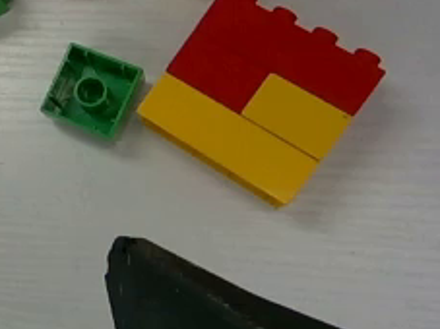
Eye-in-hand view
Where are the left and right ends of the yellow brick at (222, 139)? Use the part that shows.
(147, 95) and (302, 186)
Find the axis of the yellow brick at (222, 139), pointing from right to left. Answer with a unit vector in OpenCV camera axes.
(-0.84, -0.55, 0.05)
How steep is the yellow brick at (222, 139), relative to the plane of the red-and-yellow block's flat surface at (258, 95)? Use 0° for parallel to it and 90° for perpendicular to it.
0 degrees
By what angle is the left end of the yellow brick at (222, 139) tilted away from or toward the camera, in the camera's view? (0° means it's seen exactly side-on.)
3 degrees away from the camera
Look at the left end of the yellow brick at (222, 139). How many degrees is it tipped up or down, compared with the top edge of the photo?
31 degrees up
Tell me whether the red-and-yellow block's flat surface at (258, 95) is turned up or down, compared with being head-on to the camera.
up
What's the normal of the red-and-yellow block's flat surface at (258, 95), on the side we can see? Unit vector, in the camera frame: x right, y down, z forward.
(0.02, -0.12, -0.99)
